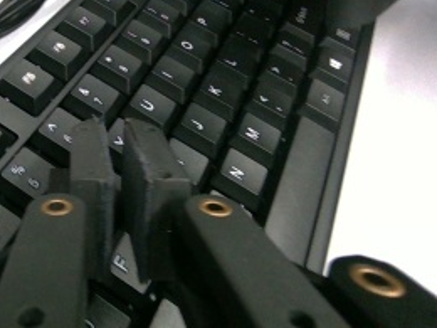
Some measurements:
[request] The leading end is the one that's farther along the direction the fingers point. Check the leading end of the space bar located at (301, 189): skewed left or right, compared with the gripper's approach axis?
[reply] right
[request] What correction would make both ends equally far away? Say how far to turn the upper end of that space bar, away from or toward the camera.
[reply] turn it 38 deg toward the camera
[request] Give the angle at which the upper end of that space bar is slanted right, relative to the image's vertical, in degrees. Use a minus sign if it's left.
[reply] 15
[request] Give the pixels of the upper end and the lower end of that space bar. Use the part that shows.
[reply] (318, 120) and (282, 257)
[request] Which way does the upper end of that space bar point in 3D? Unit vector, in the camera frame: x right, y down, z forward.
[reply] [0.31, -0.74, 0.59]
